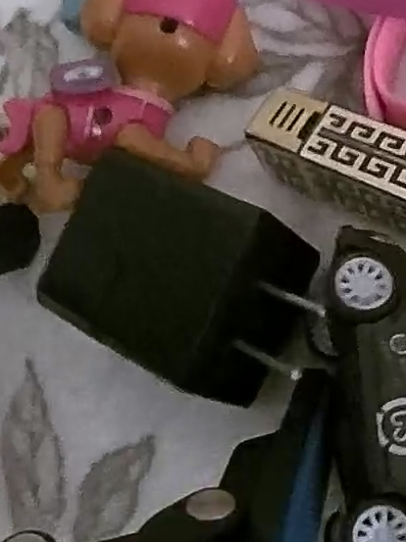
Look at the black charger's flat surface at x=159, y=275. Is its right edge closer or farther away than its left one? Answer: closer
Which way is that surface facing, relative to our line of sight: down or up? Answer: up
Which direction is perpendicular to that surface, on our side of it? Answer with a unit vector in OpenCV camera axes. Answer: [-0.51, -0.19, -0.84]
